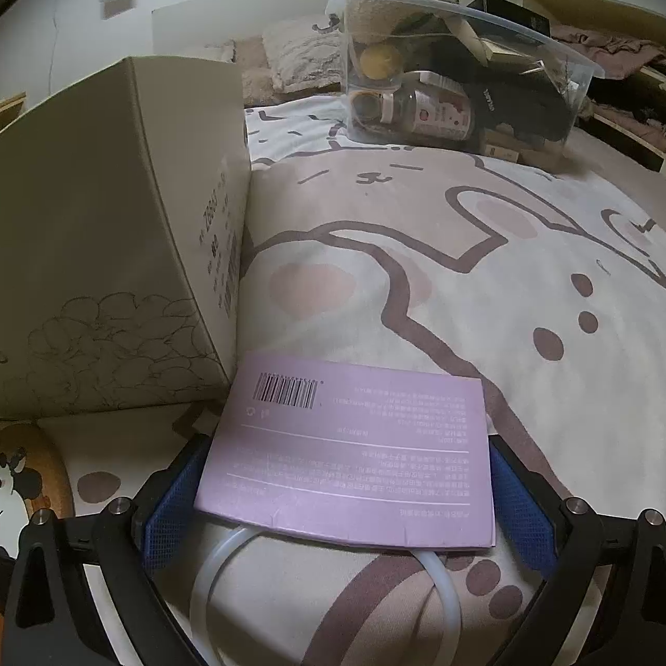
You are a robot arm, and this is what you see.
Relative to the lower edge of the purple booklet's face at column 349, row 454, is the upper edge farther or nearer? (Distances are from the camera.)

farther

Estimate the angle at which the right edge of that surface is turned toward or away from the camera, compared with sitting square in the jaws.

0°

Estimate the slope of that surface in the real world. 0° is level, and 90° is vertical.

1°

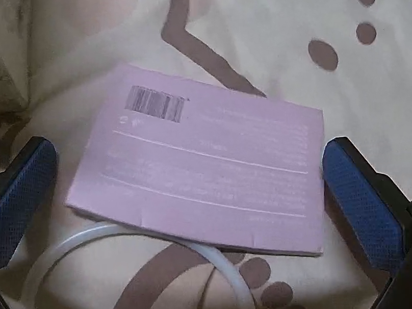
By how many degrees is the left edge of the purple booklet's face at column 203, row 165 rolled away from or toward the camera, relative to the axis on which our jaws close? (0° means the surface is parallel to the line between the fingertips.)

7° toward

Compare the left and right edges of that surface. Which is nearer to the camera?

left

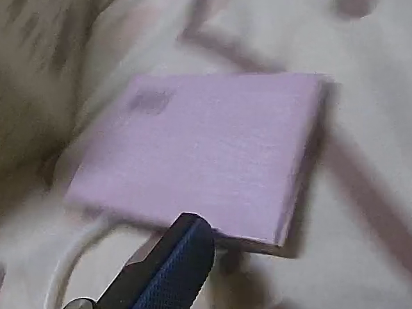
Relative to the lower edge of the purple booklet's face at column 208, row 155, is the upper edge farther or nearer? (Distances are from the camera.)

farther

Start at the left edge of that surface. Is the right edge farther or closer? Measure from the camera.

closer

